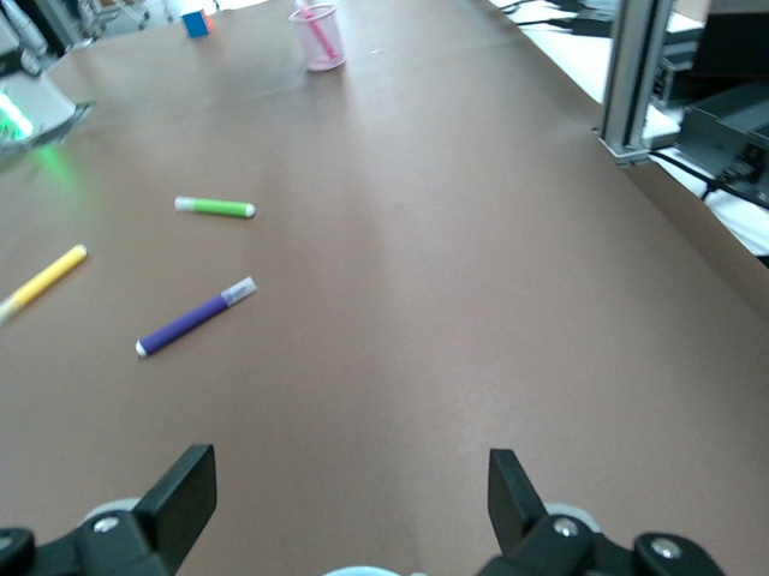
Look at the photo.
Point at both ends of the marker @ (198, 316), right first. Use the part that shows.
(254, 282) and (137, 352)
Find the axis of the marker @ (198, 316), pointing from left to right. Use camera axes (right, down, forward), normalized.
(0.77, -0.52, 0.36)
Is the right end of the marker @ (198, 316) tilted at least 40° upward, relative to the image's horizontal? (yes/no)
No
